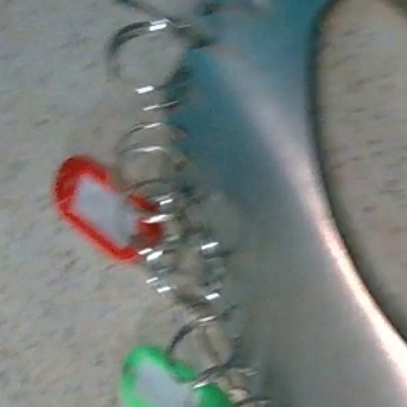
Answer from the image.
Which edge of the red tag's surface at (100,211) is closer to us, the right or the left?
The right edge.
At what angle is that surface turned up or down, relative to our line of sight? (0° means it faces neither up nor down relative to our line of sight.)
Up by 5 degrees.
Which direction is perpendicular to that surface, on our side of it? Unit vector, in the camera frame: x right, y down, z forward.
(-0.68, -0.07, -0.73)
